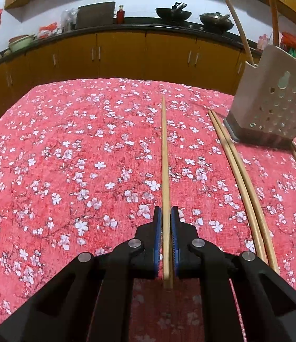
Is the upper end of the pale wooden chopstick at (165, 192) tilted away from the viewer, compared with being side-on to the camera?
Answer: yes
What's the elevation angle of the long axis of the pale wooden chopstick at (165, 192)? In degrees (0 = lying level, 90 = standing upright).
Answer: 4°
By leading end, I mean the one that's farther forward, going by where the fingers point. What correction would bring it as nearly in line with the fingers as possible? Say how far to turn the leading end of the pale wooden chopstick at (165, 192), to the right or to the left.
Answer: turn it to the right by 1°
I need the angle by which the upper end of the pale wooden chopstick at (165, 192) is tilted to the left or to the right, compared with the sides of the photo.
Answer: to the left by 1°
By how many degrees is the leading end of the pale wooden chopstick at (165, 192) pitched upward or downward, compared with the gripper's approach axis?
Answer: upward by 32°
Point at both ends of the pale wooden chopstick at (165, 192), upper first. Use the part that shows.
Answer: (163, 95) and (167, 288)
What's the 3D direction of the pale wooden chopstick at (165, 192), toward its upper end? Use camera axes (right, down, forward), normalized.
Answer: [0.06, -0.73, 0.68]
